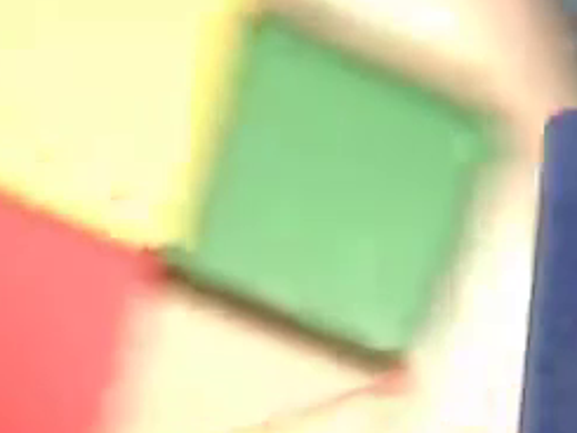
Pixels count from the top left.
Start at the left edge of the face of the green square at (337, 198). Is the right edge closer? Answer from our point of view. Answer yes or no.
yes
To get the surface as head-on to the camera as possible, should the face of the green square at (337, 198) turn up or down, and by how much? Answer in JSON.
{"turn": "up", "degrees": 13}
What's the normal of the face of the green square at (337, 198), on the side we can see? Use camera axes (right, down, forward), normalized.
(-0.38, 0.22, -0.90)
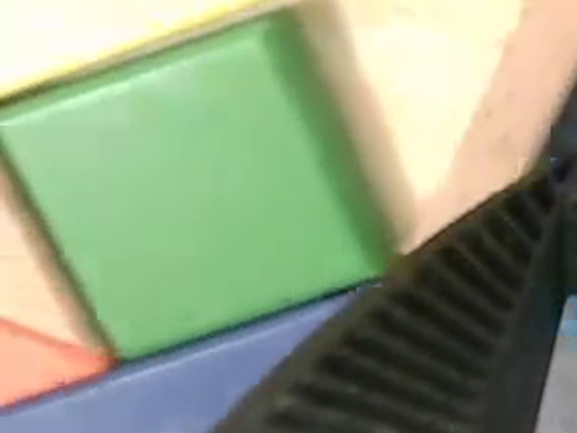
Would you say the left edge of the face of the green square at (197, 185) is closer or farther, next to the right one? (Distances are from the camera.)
farther
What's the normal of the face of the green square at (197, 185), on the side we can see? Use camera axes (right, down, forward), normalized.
(-0.27, 0.46, -0.85)
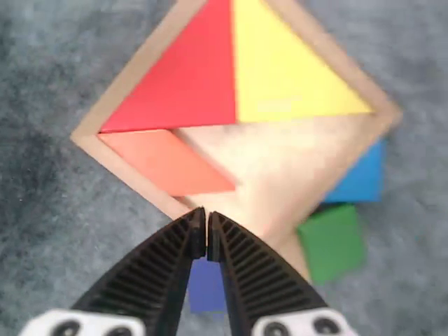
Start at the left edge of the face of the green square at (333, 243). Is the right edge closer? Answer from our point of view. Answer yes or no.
no
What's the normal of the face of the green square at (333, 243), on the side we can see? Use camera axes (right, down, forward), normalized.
(0.19, 0.15, -0.97)
